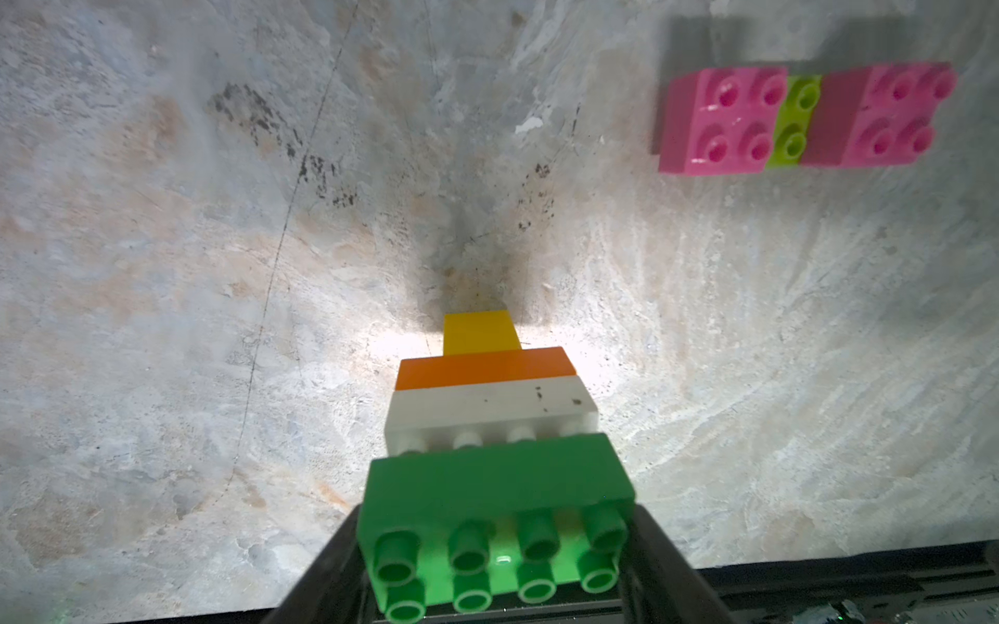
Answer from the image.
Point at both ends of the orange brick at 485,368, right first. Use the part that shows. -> 574,359 and 394,377
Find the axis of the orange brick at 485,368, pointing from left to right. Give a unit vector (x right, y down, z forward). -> x=0.99, y=-0.08, z=0.13
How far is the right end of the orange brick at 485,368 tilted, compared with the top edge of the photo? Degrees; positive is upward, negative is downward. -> 6
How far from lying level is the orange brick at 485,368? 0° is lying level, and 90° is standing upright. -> 1 degree
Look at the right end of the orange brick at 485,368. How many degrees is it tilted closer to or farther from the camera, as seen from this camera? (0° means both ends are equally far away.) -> Farther by 5 degrees
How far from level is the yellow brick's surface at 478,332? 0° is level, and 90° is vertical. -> 87 degrees
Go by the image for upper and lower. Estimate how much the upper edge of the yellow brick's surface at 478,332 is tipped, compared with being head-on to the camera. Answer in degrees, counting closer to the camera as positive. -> -60
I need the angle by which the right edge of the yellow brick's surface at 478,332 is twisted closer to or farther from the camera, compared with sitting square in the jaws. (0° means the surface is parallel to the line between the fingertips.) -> Closer by 3 degrees
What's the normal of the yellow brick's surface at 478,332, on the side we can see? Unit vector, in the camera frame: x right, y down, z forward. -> x=-0.04, y=-0.89, z=-0.45
